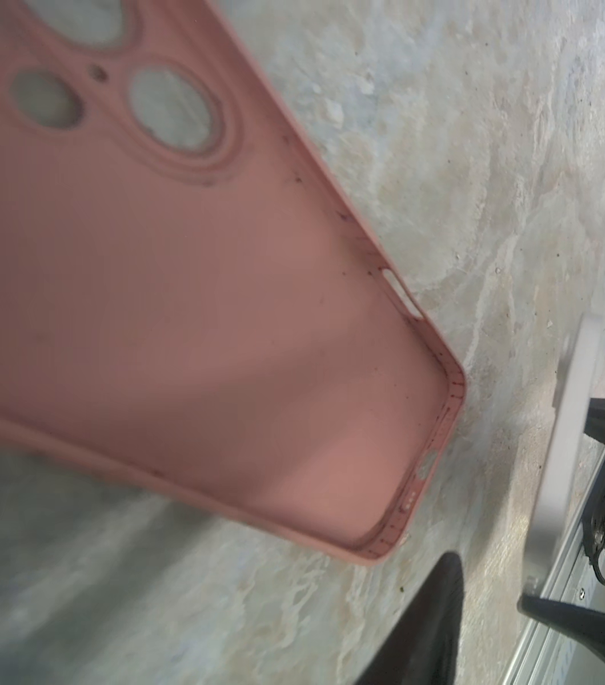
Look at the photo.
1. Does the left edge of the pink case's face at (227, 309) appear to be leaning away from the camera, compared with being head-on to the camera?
No.
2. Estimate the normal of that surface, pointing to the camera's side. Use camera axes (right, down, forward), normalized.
[0.55, 0.08, -0.83]
